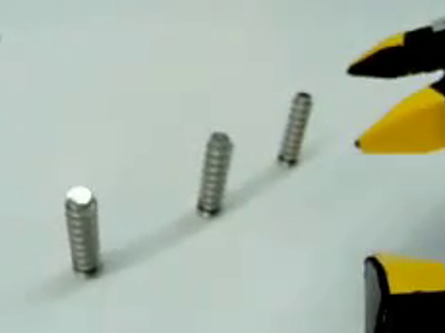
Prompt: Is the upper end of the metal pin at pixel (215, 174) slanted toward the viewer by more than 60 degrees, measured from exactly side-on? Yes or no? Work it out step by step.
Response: Ends: upper (221, 132); lower (207, 216)
Axis, lower to upper (right, down, forward): x=0.13, y=-0.77, z=-0.62
Result: No.

